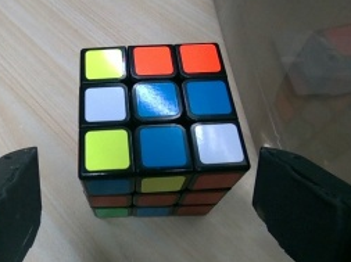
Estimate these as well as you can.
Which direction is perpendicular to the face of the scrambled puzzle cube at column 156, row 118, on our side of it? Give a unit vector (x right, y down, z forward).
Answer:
(0.15, -0.48, -0.87)
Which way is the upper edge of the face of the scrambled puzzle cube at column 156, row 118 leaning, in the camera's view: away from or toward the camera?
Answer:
Away from the camera
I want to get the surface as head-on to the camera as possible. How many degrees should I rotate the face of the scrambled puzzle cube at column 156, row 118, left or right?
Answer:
Turn it left by 6°
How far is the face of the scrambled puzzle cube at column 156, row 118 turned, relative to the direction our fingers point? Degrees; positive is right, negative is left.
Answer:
-2
